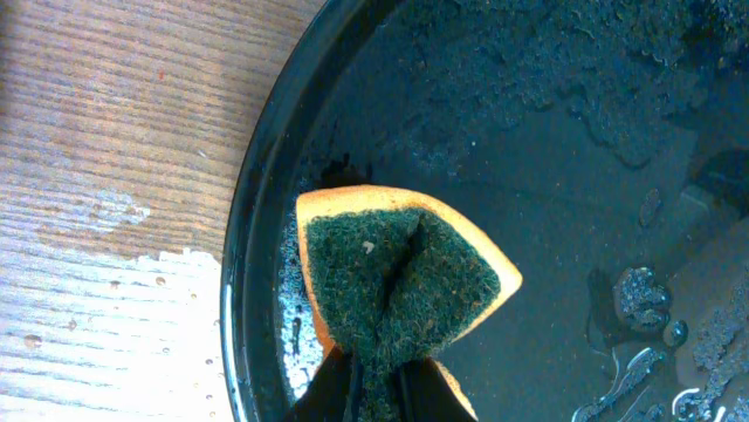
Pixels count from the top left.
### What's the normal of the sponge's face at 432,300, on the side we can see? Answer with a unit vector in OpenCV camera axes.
[-0.02, -0.35, -0.94]

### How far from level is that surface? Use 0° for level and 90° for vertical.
30°.

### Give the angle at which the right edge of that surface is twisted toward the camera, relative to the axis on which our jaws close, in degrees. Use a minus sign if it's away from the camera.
1

